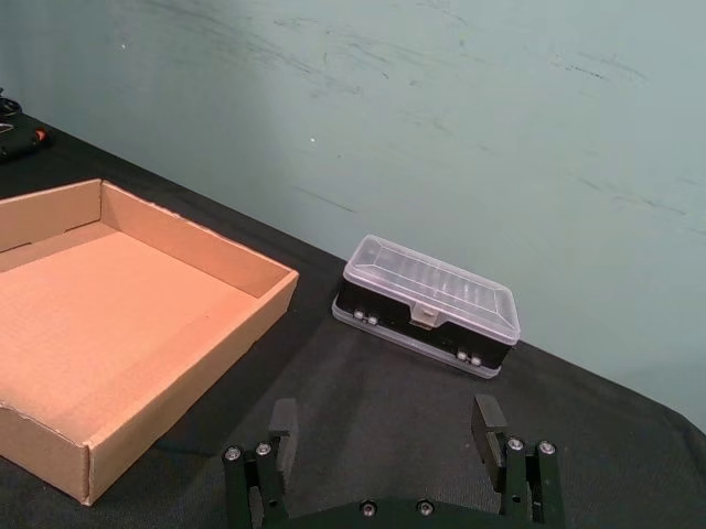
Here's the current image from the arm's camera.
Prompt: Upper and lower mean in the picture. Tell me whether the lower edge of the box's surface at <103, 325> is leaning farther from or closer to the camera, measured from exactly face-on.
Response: closer

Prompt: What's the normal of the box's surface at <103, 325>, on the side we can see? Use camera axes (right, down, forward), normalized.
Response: x=0.31, y=-0.84, z=-0.45

